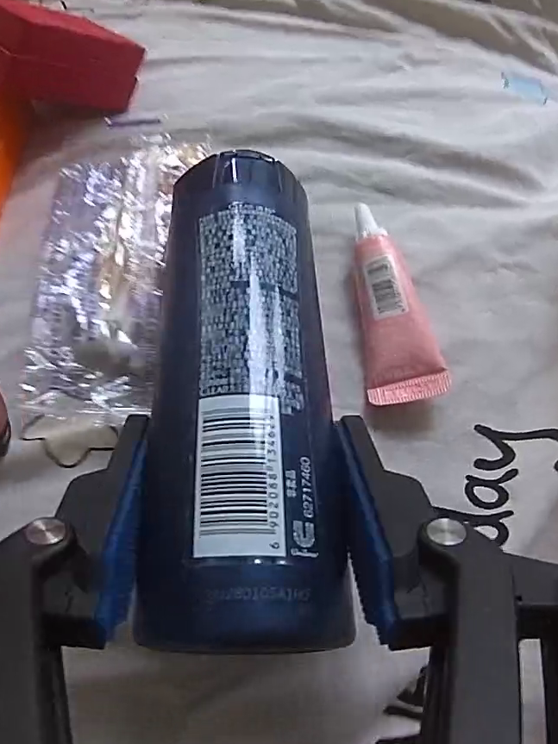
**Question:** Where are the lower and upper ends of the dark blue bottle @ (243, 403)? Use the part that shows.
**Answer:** (241, 653) and (244, 151)

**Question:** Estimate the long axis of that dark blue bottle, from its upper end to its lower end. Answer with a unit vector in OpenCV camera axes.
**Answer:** (0.04, 0.84, -0.54)

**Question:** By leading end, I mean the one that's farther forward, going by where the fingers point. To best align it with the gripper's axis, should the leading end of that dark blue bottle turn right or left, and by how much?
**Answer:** 0°

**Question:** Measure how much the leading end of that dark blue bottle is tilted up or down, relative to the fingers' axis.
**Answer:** 35° up

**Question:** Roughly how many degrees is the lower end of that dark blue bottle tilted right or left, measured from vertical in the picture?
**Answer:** 0°

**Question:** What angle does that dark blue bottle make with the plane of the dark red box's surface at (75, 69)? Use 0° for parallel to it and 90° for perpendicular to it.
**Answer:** 47°

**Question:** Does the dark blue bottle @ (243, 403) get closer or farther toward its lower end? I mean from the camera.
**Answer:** closer

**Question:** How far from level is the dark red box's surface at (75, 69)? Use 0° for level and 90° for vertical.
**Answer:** 86°

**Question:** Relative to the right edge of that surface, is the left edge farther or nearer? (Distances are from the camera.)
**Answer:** nearer

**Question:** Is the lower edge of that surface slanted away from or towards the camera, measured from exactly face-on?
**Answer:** away from the camera

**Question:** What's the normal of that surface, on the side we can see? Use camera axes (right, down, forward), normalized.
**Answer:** (0.70, 0.60, -0.38)

